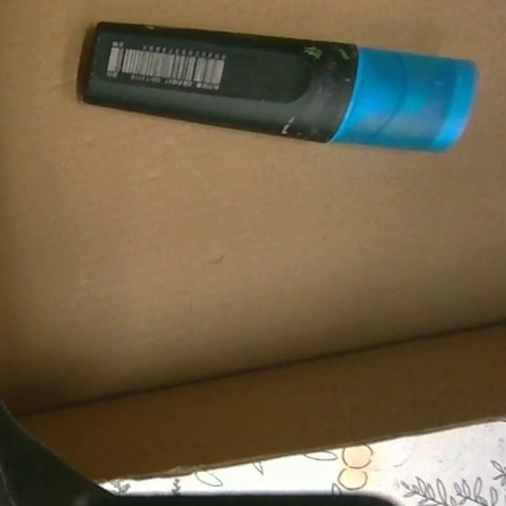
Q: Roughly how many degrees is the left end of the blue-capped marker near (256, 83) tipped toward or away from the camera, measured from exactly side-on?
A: Toward the camera by 16°.
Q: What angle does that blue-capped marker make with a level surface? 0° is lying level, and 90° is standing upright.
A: 3°.
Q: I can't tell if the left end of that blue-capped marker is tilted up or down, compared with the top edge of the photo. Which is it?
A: Up.
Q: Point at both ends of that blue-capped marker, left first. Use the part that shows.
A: (84, 58) and (472, 113)
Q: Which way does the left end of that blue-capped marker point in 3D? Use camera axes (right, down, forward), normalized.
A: (-0.92, -0.21, -0.33)
